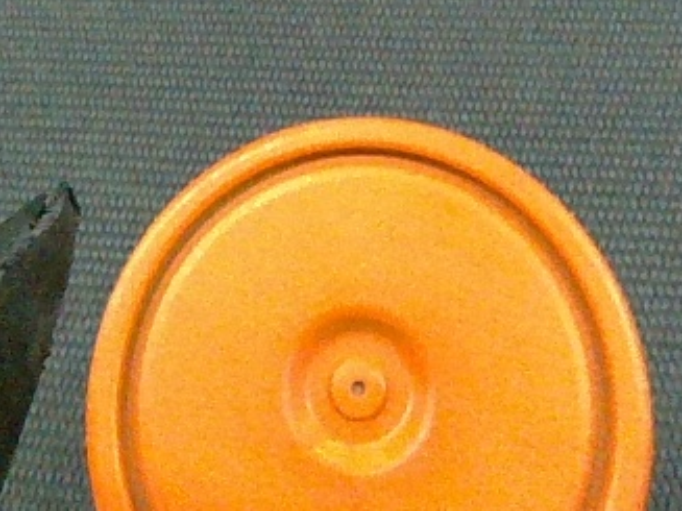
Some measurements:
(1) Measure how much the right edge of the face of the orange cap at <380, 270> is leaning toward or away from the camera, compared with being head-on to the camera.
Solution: 0 degrees
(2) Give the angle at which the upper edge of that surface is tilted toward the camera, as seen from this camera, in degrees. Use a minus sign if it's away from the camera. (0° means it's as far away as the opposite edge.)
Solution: -3
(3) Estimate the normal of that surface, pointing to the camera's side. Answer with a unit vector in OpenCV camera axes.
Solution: x=-0.05, y=-0.07, z=-1.00
